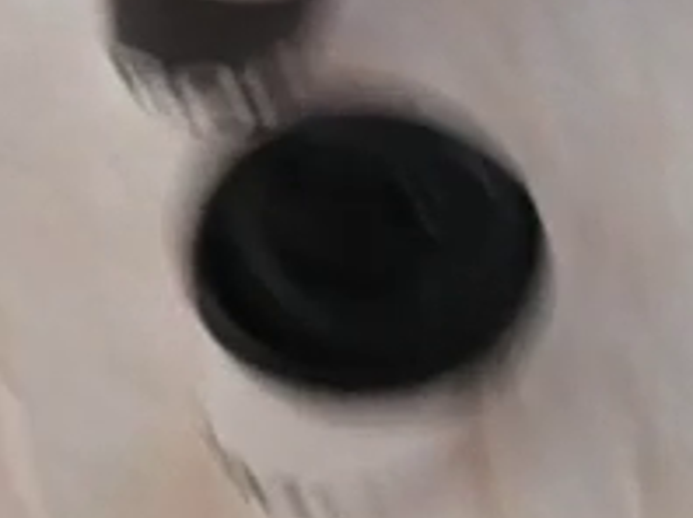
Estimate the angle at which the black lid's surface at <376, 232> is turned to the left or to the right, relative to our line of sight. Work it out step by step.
Normal (right, down, forward): (0.09, -0.48, -0.87)
Result: To the right by 7°.

